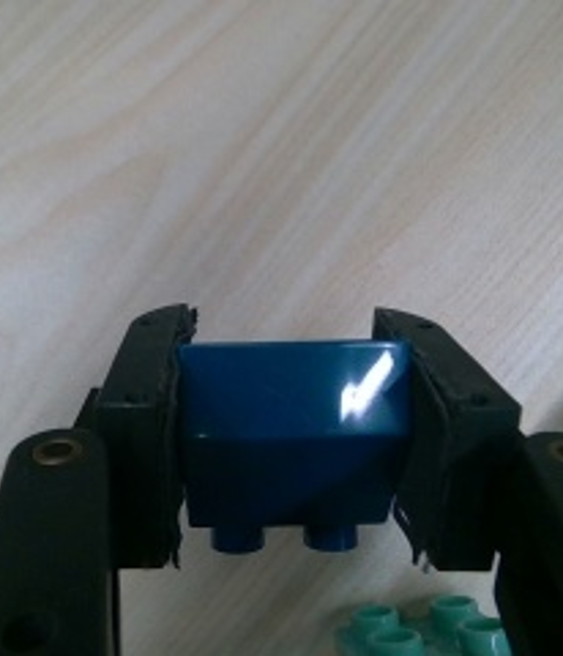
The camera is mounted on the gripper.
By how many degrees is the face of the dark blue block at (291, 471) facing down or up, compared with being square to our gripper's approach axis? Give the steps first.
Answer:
Normal (right, down, forward): [0.09, 0.42, -0.90]
Fingers: [-0.08, -0.30, 0.95]
Result: 7° down.
